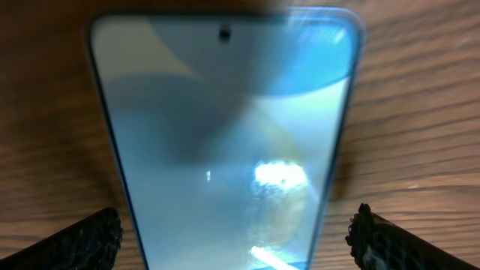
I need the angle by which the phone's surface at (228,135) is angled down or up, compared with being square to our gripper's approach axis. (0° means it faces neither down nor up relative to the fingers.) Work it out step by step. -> Normal (right, down, forward): [0.03, 0.45, -0.89]
Fingers: [0.01, -0.44, 0.90]
Result: 1° down.
